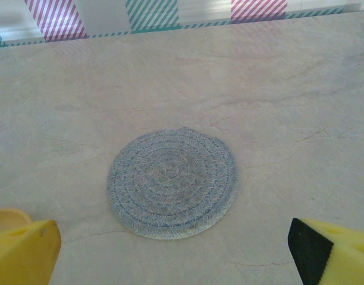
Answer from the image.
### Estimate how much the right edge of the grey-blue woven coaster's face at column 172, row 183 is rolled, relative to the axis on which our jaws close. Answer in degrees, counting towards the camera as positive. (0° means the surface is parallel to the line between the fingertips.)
7

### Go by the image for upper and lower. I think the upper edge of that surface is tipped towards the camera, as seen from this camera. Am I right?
no

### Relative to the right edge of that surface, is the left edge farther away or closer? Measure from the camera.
farther away

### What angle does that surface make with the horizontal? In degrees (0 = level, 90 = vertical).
0°

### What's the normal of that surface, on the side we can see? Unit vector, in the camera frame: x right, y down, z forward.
x=-0.10, y=-0.65, z=-0.75

